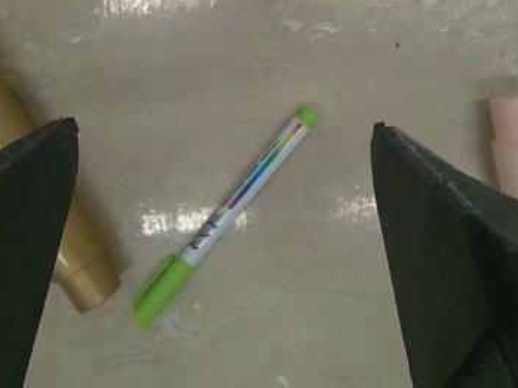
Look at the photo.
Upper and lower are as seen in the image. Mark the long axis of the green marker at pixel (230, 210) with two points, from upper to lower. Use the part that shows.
(314, 109) and (136, 321)
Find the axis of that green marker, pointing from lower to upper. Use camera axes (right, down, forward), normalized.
x=0.63, y=-0.73, z=-0.25
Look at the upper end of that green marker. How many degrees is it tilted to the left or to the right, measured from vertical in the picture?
40 degrees right
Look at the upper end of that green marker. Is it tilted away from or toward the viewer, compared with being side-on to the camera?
toward
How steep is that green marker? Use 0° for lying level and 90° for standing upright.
0 degrees
